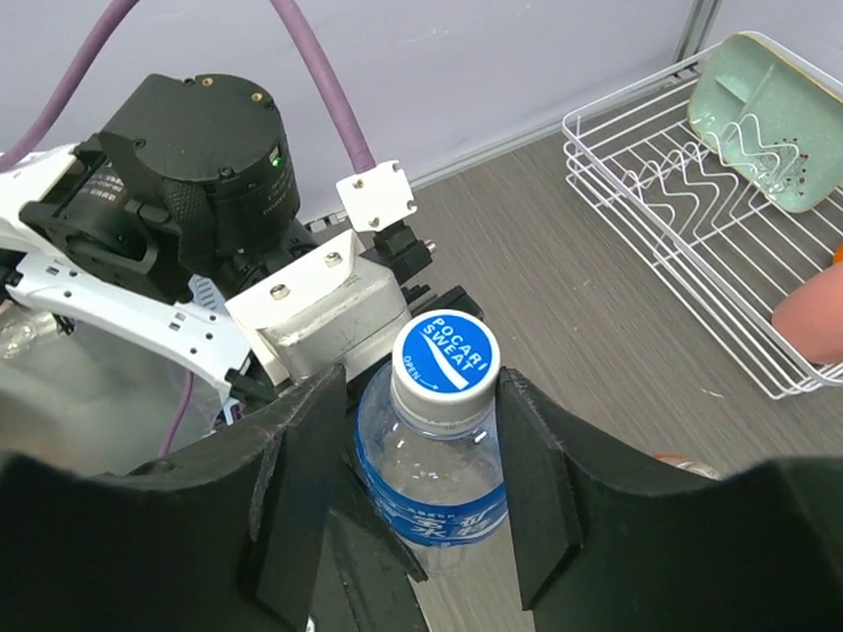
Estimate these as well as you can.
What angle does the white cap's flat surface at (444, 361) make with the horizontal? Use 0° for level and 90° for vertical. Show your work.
Normal (right, down, forward): [-0.02, -0.51, -0.86]
Up: [-0.11, -0.47, -0.87]
Result: 6°
